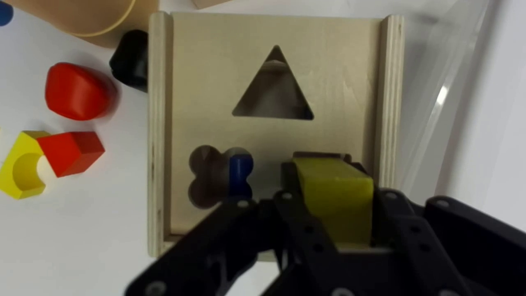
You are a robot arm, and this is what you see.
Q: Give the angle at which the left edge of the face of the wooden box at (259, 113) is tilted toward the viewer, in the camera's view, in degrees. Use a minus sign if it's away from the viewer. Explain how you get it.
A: Normal (right, down, forward): (0.03, 0.10, -0.99)
Result: 1
